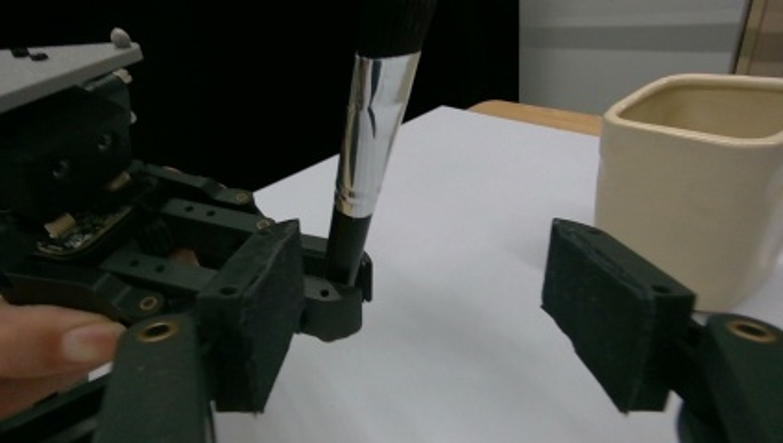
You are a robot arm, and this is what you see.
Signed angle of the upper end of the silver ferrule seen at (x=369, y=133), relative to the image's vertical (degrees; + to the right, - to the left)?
12
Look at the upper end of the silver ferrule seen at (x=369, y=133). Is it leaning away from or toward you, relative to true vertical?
toward me
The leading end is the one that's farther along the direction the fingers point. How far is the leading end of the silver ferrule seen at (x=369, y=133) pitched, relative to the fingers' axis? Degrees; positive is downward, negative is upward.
68
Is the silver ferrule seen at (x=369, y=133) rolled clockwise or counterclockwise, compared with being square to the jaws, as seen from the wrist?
clockwise
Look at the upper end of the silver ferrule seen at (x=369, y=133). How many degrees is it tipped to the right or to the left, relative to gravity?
24 deg to the right
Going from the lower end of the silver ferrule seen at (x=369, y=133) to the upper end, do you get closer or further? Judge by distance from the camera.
closer
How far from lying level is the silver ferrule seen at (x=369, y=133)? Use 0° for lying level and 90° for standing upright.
65 deg
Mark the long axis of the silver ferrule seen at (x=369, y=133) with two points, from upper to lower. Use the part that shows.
(x=388, y=44) and (x=352, y=216)
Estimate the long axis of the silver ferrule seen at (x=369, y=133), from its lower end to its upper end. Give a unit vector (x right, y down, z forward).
[0.22, -0.75, -0.62]
